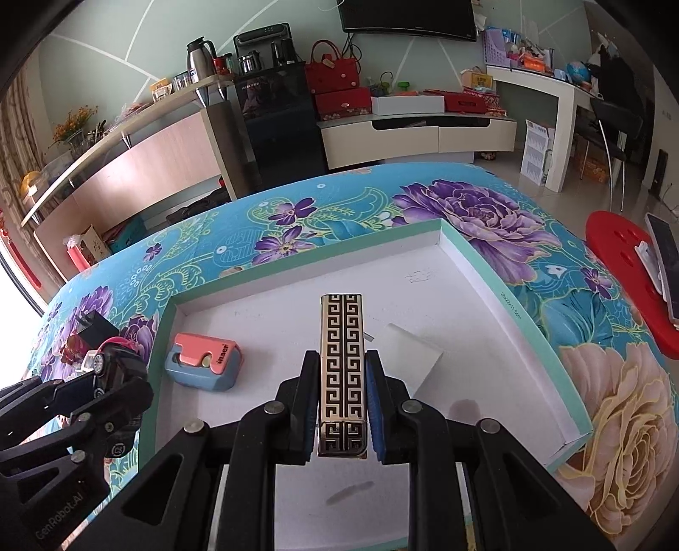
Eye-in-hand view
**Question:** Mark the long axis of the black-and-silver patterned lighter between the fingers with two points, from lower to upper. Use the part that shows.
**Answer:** x=342, y=457 and x=342, y=294

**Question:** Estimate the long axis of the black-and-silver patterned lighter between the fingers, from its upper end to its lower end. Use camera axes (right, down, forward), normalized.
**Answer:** x=-0.01, y=0.74, z=-0.68

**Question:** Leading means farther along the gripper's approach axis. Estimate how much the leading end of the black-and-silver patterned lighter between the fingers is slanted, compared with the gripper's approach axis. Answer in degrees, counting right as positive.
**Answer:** 1

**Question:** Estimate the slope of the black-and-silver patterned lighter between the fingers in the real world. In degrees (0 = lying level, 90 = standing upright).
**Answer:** 3 degrees

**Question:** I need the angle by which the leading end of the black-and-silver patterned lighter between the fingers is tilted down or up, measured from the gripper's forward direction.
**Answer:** 36 degrees up

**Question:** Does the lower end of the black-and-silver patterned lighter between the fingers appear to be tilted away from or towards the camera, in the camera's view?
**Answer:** towards

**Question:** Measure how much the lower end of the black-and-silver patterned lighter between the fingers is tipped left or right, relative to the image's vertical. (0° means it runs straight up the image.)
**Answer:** 0 degrees

